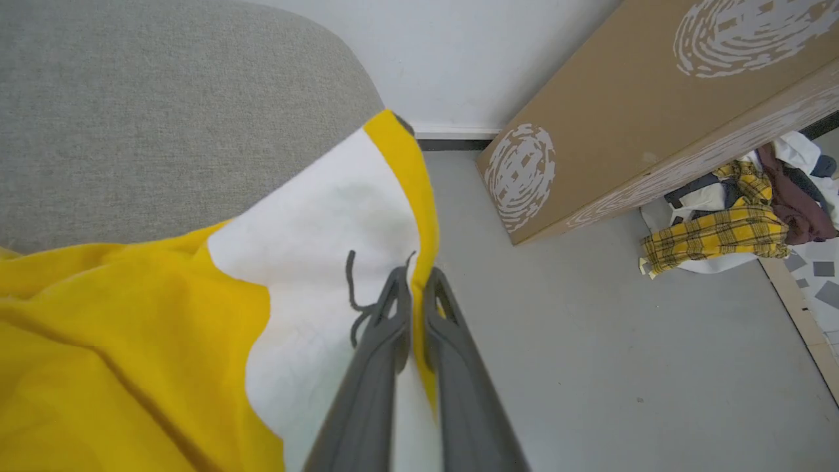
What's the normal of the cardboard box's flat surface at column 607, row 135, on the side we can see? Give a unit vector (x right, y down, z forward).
(-0.83, 0.14, -0.54)
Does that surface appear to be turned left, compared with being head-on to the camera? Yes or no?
Yes
